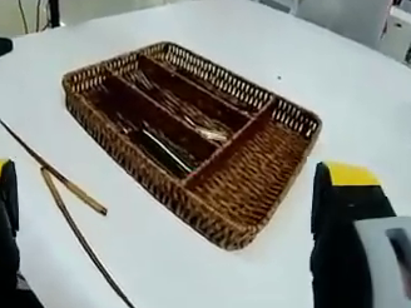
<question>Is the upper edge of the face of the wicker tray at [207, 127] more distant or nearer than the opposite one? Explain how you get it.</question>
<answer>Normal (right, down, forward): (0.21, -0.63, -0.75)
Result: more distant</answer>
